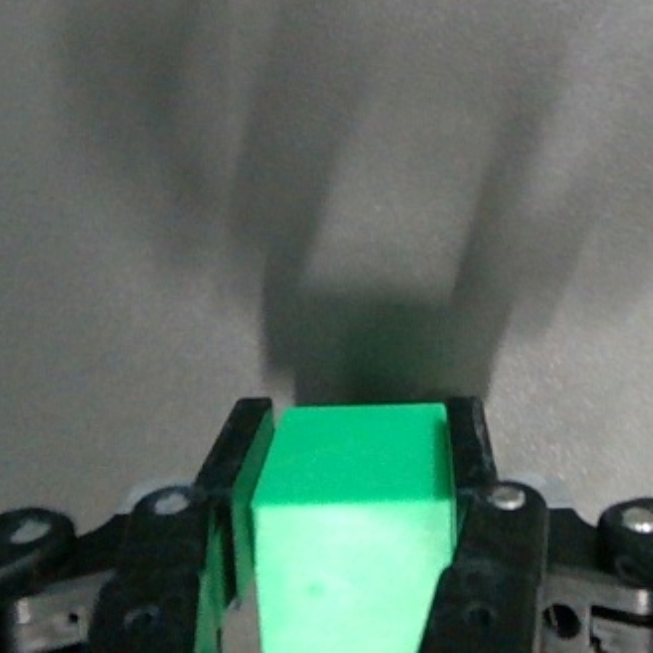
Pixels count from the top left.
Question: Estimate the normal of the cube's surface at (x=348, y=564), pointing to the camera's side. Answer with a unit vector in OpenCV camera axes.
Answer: [-0.07, 0.30, -0.95]

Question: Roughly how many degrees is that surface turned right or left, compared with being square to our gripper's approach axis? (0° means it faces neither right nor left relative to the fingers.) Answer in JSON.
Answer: {"direction": "right", "degrees": 2}

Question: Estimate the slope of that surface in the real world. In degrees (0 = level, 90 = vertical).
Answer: 11°

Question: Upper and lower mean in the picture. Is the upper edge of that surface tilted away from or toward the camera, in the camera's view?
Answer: toward

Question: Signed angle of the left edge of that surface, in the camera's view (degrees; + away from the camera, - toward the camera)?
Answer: 2

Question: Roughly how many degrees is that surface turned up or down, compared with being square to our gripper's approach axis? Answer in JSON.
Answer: {"direction": "down", "degrees": 2}

